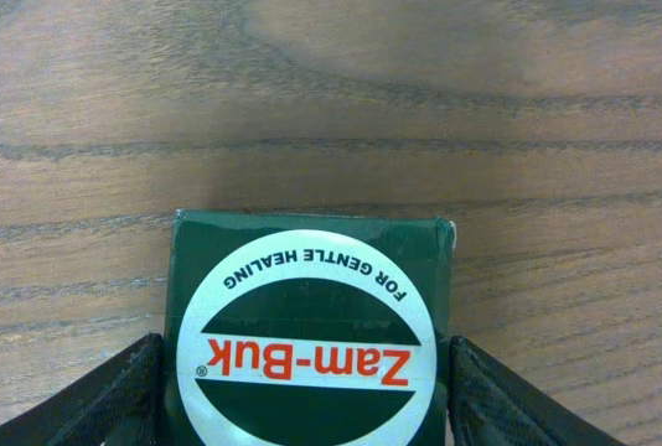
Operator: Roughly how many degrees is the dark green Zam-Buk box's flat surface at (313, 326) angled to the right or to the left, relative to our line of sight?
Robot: Right by 1 deg.
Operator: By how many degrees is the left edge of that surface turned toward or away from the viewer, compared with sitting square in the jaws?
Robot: 0 deg.
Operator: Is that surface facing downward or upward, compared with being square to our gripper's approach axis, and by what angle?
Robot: Up by 30 deg.
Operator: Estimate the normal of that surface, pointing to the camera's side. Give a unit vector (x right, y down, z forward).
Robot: [0.06, -0.09, -0.99]
